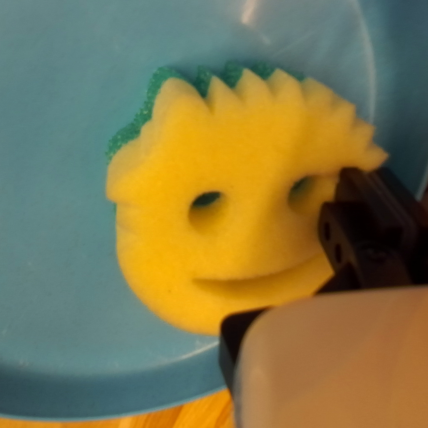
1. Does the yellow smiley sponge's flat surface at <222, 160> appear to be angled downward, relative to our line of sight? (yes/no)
Yes
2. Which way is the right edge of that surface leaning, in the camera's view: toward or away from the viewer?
Away from the viewer
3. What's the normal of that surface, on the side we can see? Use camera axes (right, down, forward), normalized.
(0.26, 0.47, -0.84)
